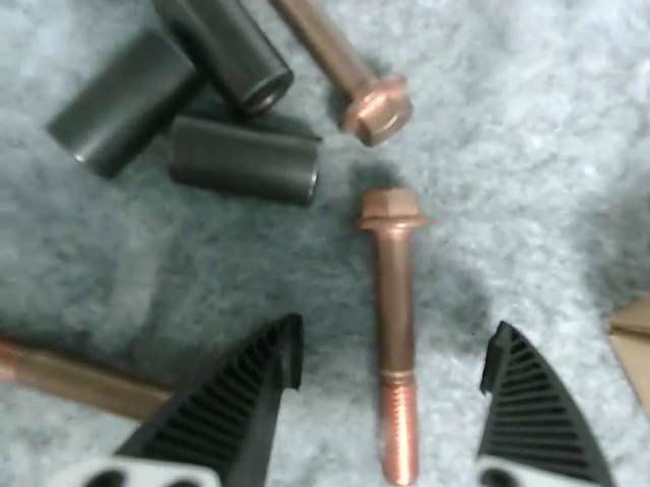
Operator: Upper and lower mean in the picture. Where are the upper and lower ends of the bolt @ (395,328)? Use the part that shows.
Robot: (389,189) and (401,485)
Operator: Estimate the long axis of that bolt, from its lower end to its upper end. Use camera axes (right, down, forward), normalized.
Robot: x=-0.05, y=-1.00, z=-0.06
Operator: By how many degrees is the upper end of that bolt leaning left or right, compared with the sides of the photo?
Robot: 2 deg left
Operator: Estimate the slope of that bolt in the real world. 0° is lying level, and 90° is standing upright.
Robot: 5 deg
